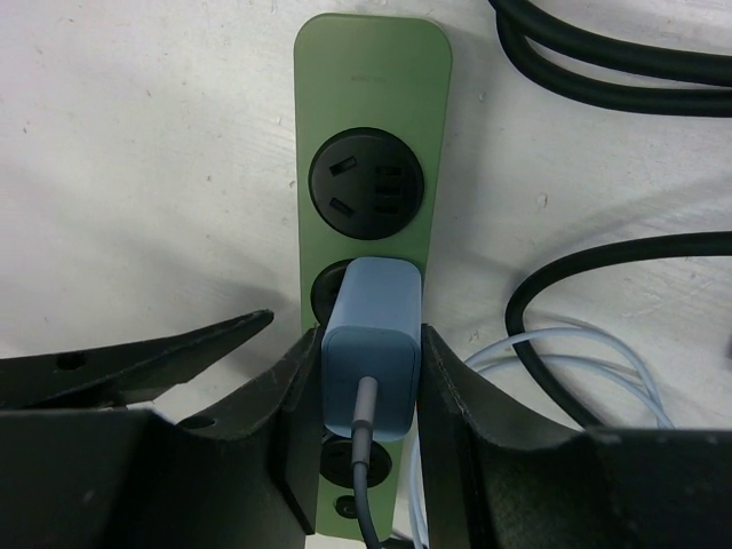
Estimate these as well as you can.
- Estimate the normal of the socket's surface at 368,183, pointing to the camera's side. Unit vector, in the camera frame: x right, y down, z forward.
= [-0.14, 0.44, -0.89]
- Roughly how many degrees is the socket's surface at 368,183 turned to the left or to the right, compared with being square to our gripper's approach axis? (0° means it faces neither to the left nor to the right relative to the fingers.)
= left by 8 deg
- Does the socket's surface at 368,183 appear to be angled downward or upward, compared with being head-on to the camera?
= down
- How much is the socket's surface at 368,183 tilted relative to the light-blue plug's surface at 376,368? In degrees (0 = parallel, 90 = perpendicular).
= 4 deg
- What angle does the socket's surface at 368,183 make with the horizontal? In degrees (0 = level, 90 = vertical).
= 14 deg
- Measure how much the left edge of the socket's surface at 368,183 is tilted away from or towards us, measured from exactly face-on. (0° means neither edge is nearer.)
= away by 8 deg
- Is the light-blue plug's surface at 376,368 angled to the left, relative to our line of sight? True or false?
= true
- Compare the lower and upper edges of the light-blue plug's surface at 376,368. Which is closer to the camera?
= upper
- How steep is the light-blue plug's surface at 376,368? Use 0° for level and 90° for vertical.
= 14 deg
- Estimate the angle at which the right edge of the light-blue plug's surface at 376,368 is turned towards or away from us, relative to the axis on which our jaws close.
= towards by 8 deg
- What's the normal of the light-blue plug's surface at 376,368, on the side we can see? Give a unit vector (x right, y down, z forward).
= [-0.15, 0.37, -0.91]
